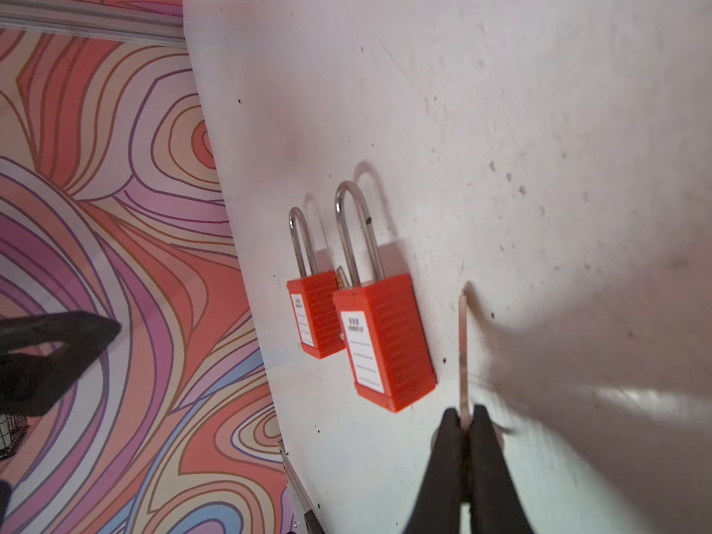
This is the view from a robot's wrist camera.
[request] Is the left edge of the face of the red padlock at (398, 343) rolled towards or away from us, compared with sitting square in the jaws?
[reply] Towards
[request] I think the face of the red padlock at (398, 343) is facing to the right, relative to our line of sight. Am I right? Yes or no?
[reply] Yes
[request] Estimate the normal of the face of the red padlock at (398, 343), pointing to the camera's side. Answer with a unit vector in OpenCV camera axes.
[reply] [0.28, -0.07, -0.96]
